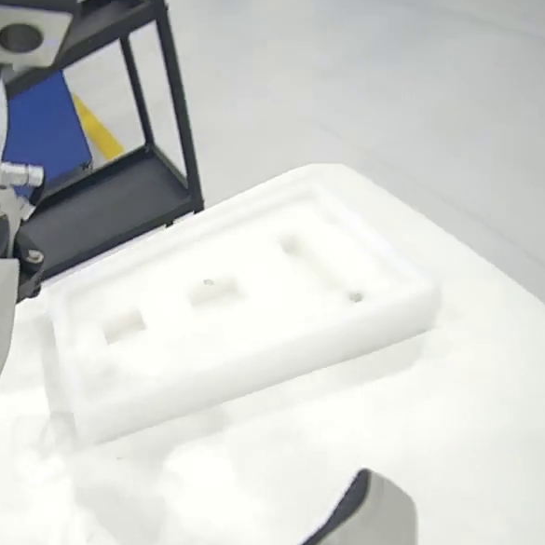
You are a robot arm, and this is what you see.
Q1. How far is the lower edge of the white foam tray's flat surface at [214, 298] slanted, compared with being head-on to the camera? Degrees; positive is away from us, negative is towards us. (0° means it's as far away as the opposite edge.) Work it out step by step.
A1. Normal (right, down, forward): (-0.06, -0.78, -0.62)
Result: -50

